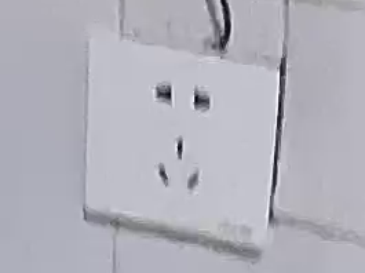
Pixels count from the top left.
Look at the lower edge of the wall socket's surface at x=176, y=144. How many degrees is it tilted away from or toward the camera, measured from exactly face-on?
5 degrees away
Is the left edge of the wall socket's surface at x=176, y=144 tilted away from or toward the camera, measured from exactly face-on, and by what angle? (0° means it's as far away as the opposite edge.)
7 degrees away
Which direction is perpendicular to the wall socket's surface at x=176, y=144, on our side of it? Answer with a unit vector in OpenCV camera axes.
x=-0.12, y=0.08, z=-0.99
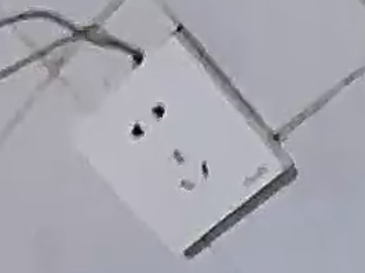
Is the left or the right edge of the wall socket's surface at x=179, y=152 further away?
left
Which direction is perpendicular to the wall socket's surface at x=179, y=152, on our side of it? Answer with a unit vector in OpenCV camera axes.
x=-0.53, y=0.33, z=-0.78
